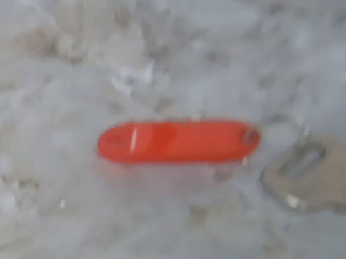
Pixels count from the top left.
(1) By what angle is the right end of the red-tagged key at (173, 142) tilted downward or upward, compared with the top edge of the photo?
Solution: Up by 1 degree
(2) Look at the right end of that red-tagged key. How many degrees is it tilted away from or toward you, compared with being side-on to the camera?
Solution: Away by 4 degrees
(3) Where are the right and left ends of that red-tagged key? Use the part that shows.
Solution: (260, 140) and (98, 143)
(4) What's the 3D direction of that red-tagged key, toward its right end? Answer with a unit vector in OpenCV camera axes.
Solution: x=0.99, y=0.11, z=0.06
